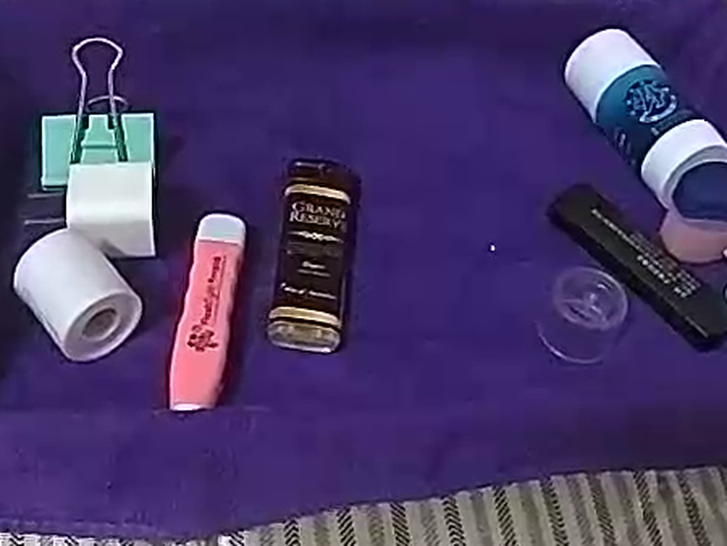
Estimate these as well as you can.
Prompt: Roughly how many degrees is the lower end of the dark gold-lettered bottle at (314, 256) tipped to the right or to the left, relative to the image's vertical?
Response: left by 6°

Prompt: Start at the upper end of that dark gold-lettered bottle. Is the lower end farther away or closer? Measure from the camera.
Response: closer

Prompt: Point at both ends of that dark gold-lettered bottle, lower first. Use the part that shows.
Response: (303, 353) and (324, 160)

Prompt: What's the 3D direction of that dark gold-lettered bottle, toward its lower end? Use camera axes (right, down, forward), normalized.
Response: x=-0.05, y=0.76, z=-0.65

